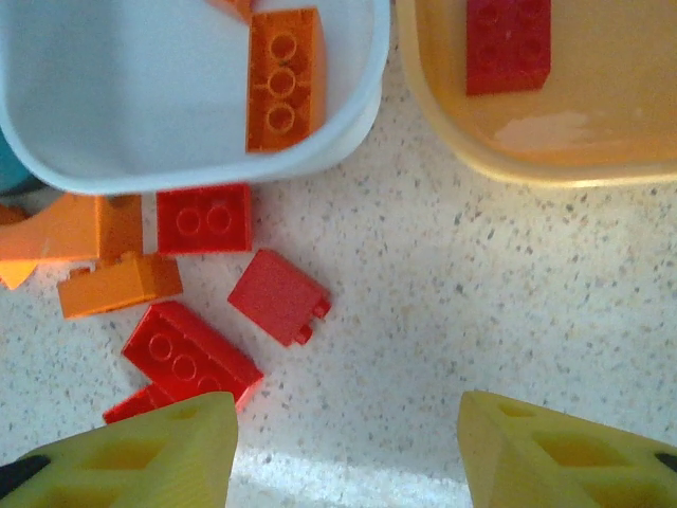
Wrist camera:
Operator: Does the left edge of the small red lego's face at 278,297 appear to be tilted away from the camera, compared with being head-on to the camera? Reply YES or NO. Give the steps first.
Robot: Normal (right, down, forward): (-0.21, -0.01, -0.98)
Result: YES
